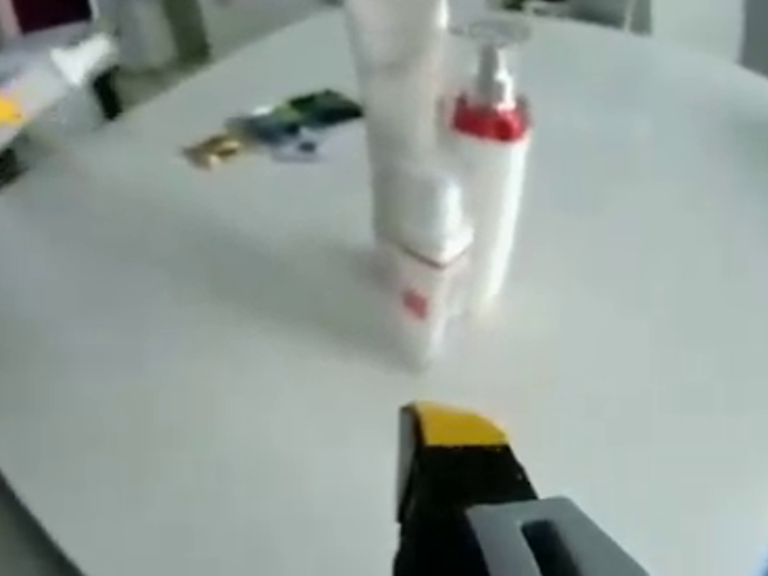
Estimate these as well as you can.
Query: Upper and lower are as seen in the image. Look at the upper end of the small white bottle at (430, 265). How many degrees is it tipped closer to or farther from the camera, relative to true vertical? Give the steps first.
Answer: Ends: upper (430, 165); lower (421, 364)
Axis, lower to upper (right, down, forward): x=-0.02, y=-0.80, z=-0.60
Up: x=0.03, y=-0.70, z=-0.71
Result: farther by 8°
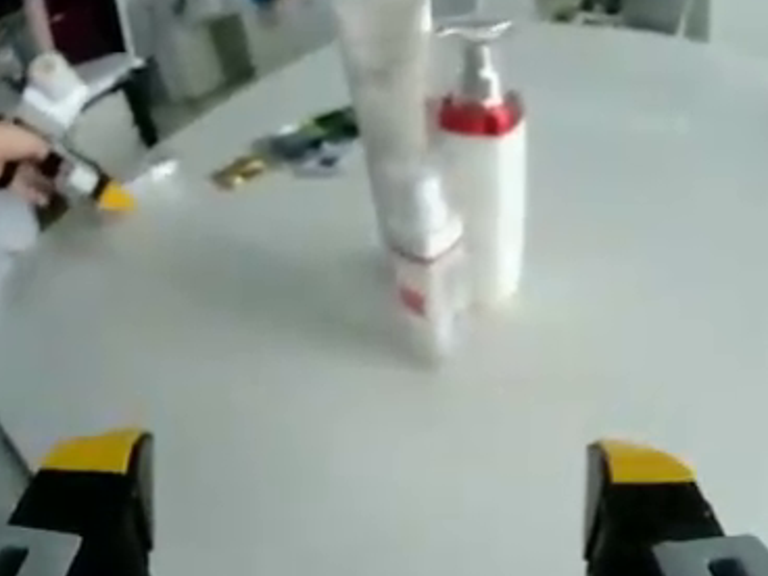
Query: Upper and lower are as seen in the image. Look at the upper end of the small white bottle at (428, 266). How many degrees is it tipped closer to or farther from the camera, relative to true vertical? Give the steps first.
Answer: Ends: upper (414, 170); lower (439, 361)
Axis, lower to upper (right, down, forward): x=-0.16, y=-0.78, z=-0.61
Up: x=-0.14, y=-0.72, z=-0.68
Result: farther by 6°
